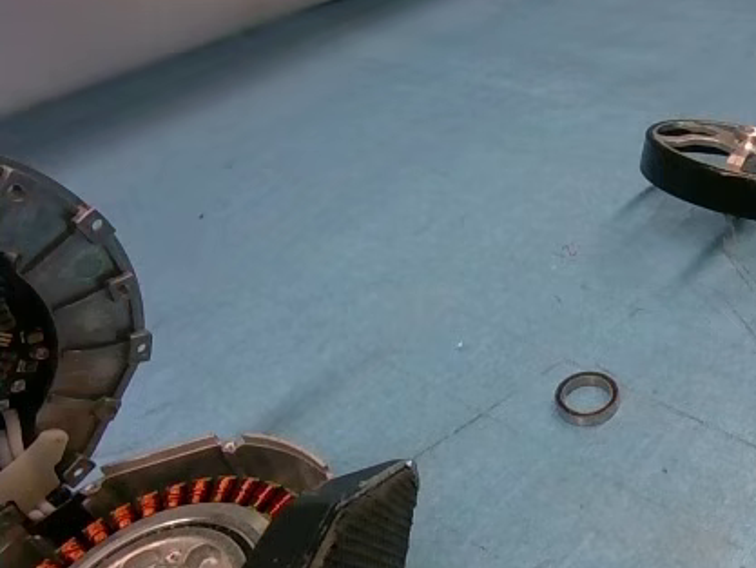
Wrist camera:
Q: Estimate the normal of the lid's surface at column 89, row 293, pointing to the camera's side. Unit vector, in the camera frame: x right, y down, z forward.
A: [0.41, 0.41, -0.81]
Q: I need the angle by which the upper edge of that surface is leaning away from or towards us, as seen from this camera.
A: Towards us by 25°
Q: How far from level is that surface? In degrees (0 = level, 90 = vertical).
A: 88°
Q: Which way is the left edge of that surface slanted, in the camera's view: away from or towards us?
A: Towards us
